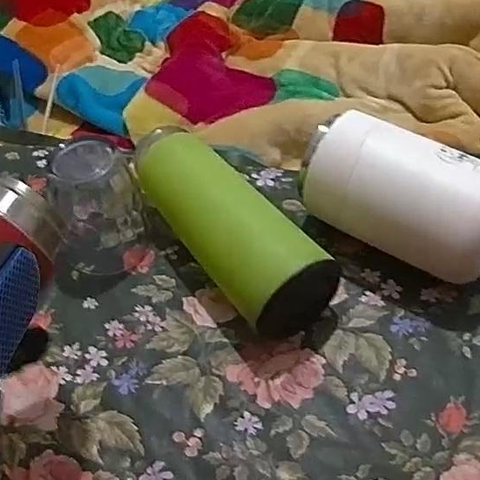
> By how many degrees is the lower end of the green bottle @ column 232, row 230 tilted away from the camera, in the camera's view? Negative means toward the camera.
-38
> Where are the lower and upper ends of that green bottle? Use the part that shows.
column 317, row 321 and column 150, row 136
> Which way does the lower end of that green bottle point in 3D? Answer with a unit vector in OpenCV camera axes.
[0.55, 0.62, -0.56]
